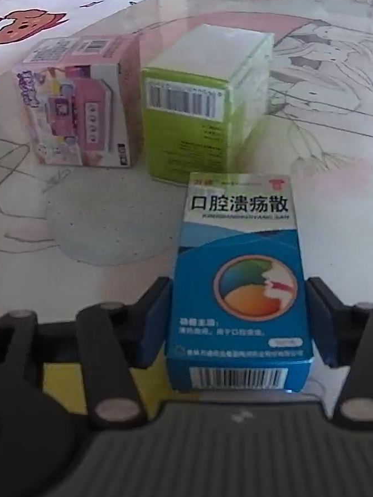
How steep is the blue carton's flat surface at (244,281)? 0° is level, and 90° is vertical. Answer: 2°
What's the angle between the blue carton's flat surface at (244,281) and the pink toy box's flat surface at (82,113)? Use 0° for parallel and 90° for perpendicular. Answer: 90°
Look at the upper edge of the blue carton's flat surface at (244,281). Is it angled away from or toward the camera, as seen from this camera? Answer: away from the camera
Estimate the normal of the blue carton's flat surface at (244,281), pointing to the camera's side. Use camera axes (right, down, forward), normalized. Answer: x=-0.09, y=-0.66, z=-0.75
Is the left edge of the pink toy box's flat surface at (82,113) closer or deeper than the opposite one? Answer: deeper
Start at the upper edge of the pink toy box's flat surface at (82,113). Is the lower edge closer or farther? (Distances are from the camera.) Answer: farther
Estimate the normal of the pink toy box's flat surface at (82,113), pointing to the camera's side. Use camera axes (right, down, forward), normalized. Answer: x=-0.13, y=0.76, z=-0.64
